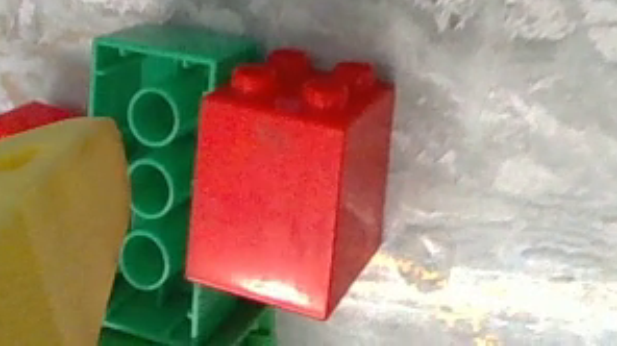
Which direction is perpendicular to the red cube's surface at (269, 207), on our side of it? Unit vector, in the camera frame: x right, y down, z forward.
(-0.39, 0.33, -0.86)
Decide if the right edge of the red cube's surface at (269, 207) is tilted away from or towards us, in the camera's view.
Towards.
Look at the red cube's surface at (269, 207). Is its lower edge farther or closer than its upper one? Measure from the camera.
Farther.
